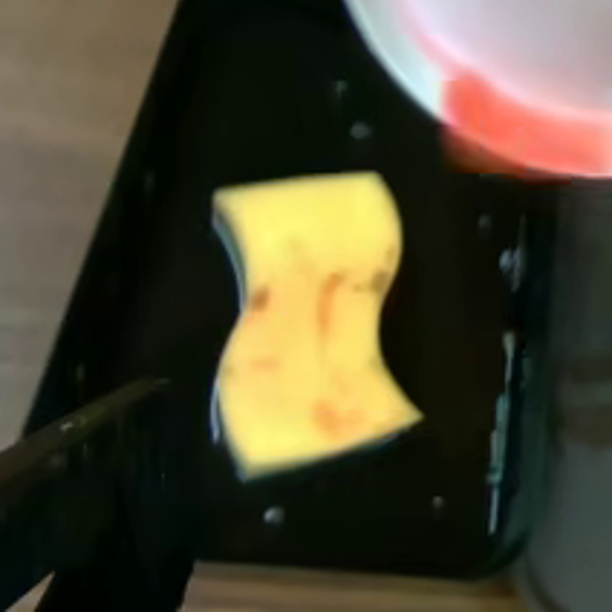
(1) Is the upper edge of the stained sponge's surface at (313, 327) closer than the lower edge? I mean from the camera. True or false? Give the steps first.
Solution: Normal (right, down, forward): (0.10, -0.26, -0.96)
Result: false
